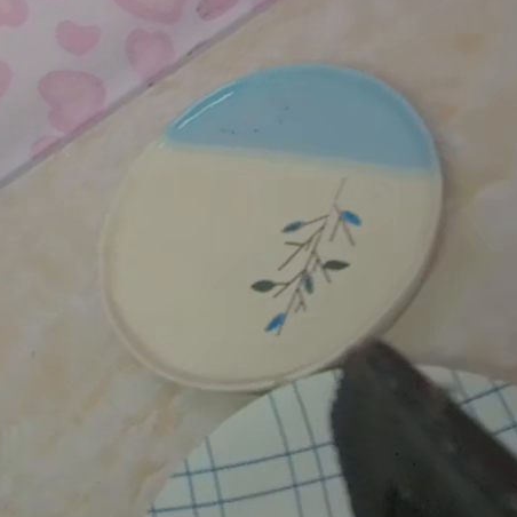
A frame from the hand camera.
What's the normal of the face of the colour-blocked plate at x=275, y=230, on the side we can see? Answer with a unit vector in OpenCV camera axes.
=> x=-0.47, y=-0.51, z=-0.72
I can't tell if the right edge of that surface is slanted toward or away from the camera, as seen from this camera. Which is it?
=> Toward
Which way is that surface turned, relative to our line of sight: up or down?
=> Up
